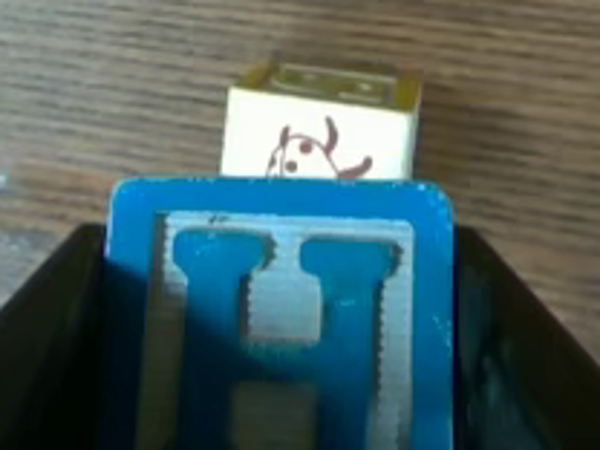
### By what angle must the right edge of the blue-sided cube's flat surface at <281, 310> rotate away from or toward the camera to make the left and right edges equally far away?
Turn it 4° away from the camera.

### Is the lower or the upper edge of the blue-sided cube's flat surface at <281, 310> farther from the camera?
Lower.

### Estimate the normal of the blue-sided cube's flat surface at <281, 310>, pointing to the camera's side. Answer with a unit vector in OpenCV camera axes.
[-0.04, 0.13, -0.99]

